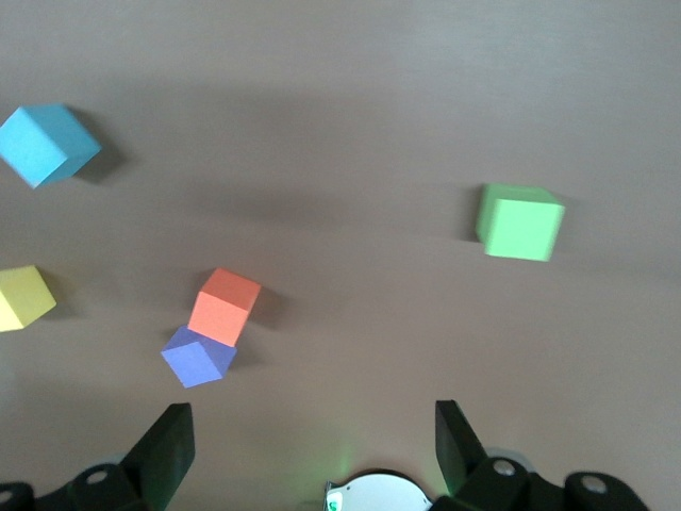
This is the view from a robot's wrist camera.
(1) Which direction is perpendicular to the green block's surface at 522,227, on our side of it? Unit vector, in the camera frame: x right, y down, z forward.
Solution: [-0.09, 0.39, -0.92]
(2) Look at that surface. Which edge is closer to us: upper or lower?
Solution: The upper edge
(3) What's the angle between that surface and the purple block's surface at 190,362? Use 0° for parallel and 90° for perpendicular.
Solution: 1°
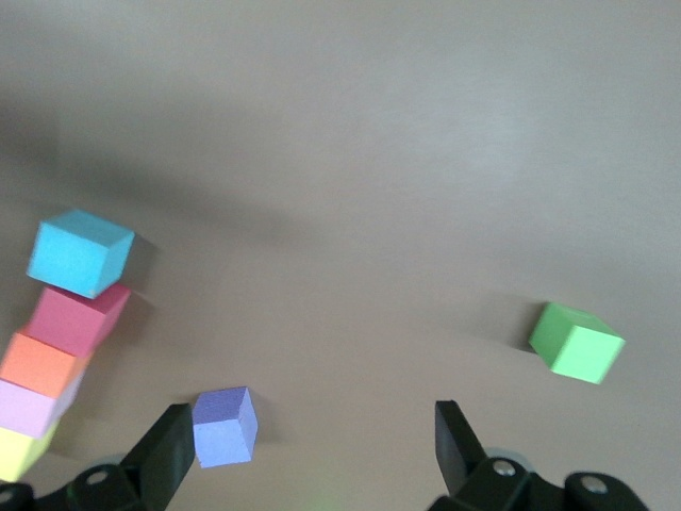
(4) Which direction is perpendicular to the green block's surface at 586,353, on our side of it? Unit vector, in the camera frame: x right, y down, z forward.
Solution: [0.04, 0.32, -0.95]
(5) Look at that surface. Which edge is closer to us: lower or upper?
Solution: The upper edge
